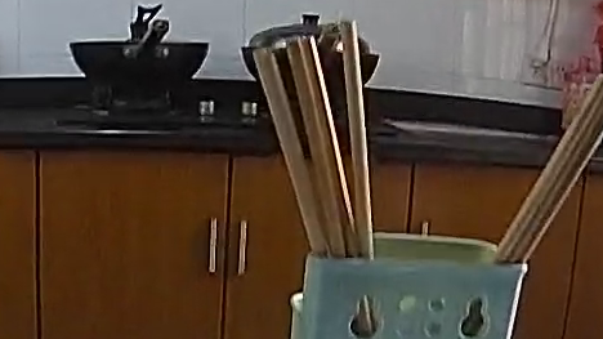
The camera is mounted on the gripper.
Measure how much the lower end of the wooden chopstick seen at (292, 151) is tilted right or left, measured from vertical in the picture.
16° right
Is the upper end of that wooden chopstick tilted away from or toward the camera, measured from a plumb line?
Toward
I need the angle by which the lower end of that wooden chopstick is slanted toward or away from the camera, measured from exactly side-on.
28° away
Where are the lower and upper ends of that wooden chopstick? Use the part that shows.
(322, 256) and (261, 46)
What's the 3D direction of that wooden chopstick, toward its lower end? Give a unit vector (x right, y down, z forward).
(0.23, 0.85, 0.48)
